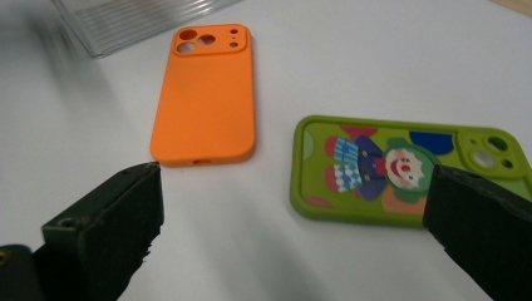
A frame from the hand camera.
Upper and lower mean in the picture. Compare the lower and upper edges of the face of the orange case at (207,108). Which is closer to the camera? The lower edge.
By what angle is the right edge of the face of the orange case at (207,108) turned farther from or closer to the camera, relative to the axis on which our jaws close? Closer to the camera by 3°.
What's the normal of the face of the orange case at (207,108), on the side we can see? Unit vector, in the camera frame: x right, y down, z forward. (-0.04, -0.53, -0.85)
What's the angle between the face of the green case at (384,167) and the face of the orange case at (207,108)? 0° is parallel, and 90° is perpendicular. 1°.
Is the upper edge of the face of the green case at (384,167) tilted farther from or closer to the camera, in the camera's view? Farther from the camera.
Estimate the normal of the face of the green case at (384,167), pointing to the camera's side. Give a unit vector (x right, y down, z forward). (-0.02, -0.53, -0.85)
